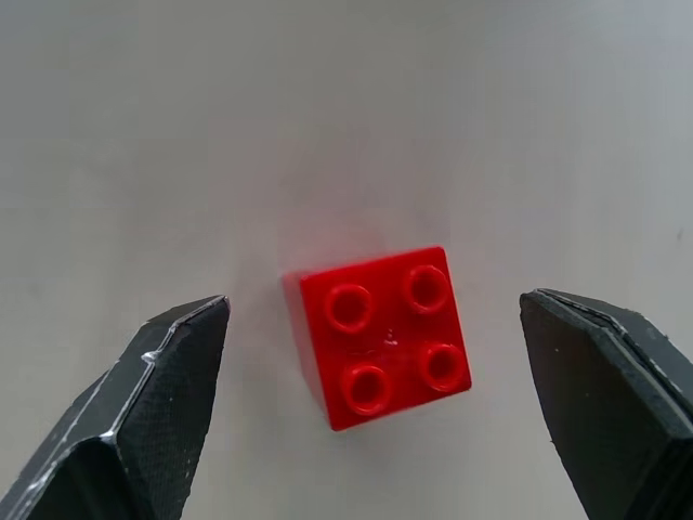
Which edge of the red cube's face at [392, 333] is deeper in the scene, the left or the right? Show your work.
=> Normal (right, down, forward): x=0.24, y=-0.06, z=-0.97
Result: right
